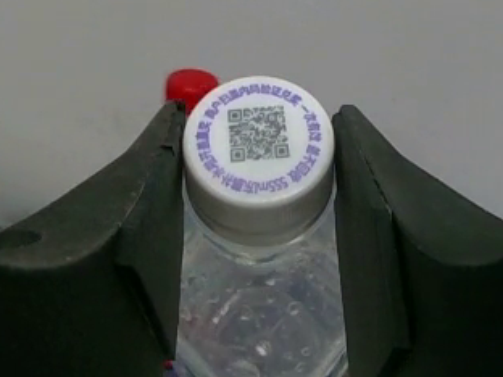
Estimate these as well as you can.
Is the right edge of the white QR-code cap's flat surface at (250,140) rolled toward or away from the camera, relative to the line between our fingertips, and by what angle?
3 degrees toward

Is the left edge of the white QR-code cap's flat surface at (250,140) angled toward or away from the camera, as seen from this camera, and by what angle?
5 degrees away

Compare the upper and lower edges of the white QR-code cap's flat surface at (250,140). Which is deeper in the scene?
Upper

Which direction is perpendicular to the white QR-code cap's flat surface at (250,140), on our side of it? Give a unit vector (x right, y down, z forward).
x=-0.07, y=-0.57, z=-0.82

